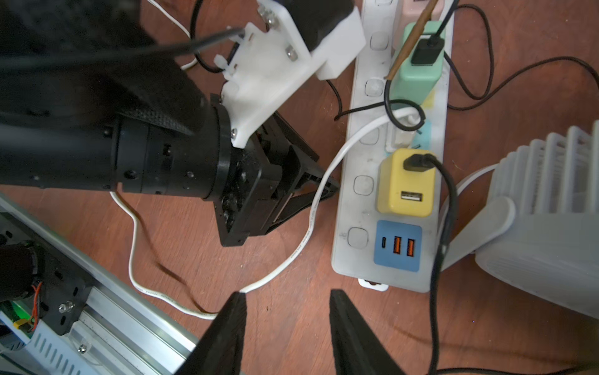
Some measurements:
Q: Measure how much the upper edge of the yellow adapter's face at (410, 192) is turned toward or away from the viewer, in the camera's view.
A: Away by 4°
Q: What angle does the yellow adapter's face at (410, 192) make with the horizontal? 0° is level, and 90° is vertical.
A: 2°
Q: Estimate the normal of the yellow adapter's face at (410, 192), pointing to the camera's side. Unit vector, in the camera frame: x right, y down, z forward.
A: x=-0.20, y=-0.10, z=-0.98
